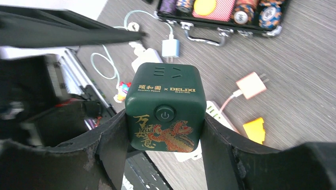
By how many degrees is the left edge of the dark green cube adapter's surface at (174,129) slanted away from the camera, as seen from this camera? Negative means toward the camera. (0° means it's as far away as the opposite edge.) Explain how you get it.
Normal (right, down, forward): x=-0.05, y=0.52, z=-0.85
Result: 2
